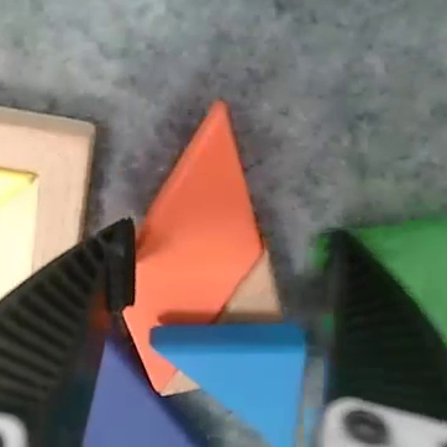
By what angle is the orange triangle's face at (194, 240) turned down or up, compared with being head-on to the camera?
down by 35°
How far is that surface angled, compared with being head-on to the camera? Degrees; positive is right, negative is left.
3
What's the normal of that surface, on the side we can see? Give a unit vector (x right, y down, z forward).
(0.08, 0.56, -0.83)
